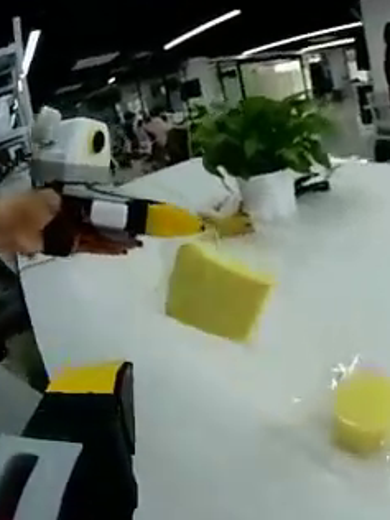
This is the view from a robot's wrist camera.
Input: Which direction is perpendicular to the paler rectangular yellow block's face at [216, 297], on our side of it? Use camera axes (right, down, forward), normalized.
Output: x=-0.27, y=0.22, z=-0.94
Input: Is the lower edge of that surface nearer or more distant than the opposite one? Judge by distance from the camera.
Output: more distant
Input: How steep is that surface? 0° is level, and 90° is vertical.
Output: 74 degrees
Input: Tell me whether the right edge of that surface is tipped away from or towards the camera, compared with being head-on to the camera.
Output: towards
